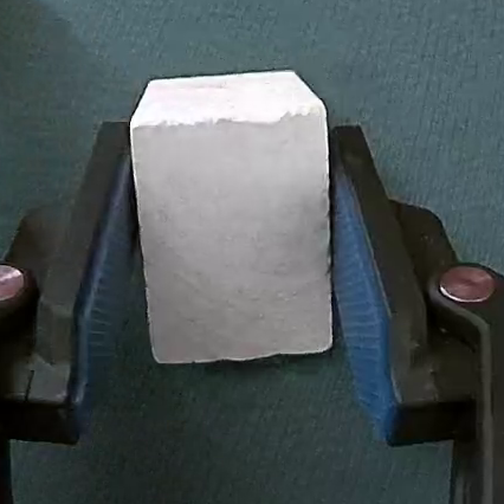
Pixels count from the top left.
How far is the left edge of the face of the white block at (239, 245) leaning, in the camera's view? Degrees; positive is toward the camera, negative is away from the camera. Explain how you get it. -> Normal (right, down, forward): (0.05, 0.48, -0.88)
Result: 2
